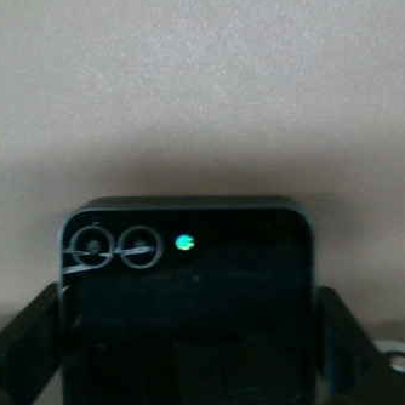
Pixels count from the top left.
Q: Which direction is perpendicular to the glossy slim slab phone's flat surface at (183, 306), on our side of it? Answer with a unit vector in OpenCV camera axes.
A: (-0.04, 0.17, -0.98)
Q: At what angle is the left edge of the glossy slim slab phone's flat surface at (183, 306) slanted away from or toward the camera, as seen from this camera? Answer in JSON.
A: {"direction": "away", "degrees": 5}
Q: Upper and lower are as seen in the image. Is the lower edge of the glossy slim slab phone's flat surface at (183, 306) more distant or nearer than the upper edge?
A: More distant.
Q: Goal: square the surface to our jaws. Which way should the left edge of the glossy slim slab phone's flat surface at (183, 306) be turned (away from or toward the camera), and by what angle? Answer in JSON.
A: {"turn": "none", "degrees": 0}
